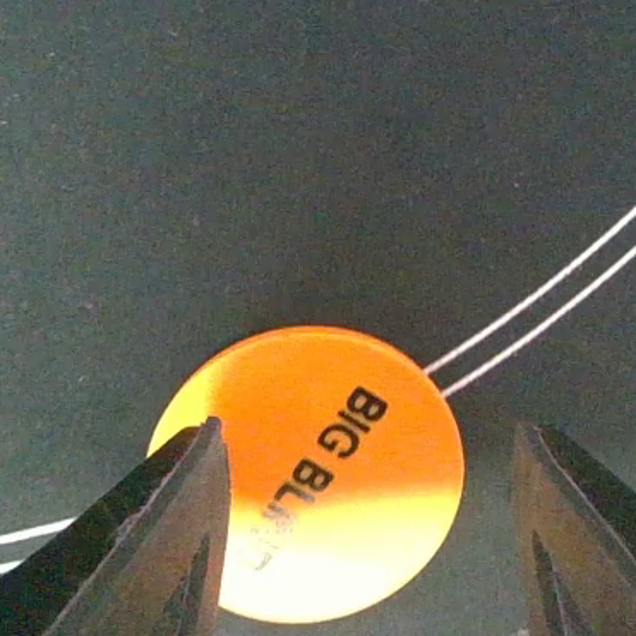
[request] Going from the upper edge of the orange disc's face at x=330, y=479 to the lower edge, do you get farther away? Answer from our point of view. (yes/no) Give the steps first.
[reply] Normal (right, down, forward): x=0.06, y=0.29, z=-0.95
Result: Yes.
